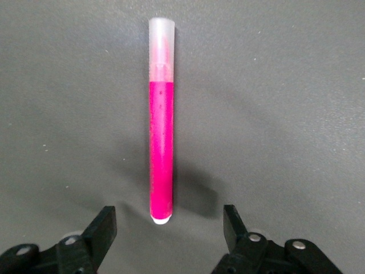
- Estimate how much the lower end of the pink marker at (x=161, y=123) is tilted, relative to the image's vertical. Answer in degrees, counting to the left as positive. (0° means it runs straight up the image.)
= 0
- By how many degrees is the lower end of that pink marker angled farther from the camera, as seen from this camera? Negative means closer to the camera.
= 11
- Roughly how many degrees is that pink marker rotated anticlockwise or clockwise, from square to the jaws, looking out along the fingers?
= 2 degrees clockwise
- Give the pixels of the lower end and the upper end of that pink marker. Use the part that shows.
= (x=162, y=224) and (x=160, y=17)
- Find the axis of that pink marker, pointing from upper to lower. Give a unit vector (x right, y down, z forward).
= (-0.01, 0.98, 0.22)
